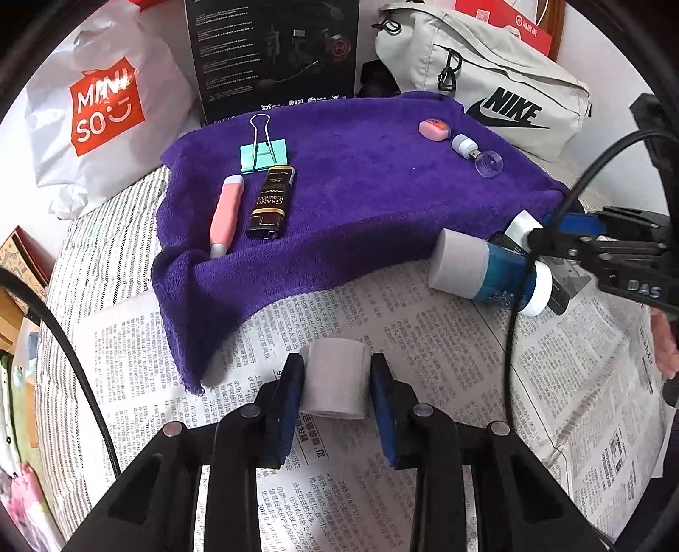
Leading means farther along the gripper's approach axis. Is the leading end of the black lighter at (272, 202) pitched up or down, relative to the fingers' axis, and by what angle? up by 45°
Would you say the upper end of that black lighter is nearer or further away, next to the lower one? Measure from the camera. further away
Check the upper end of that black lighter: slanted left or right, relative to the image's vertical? right
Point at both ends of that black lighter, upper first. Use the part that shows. (283, 163) and (262, 241)
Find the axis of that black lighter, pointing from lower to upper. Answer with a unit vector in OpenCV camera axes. (0.00, -0.83, 0.56)
